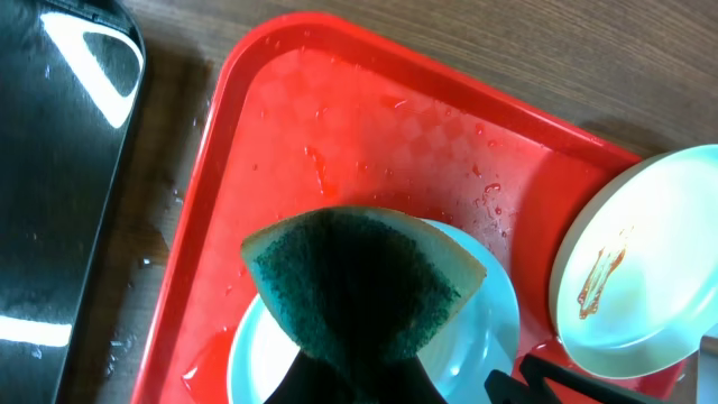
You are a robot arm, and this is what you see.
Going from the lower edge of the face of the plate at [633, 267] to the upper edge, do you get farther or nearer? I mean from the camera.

nearer

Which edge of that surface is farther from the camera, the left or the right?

right

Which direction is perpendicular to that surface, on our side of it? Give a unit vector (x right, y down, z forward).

(0.23, 0.29, -0.93)

